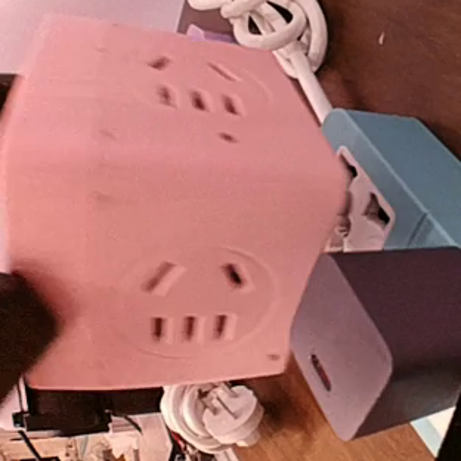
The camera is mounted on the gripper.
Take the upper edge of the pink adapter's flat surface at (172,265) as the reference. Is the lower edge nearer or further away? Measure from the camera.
further away
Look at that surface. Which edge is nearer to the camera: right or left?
the left edge
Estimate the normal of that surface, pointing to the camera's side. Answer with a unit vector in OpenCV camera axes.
[0.24, 0.62, -0.75]
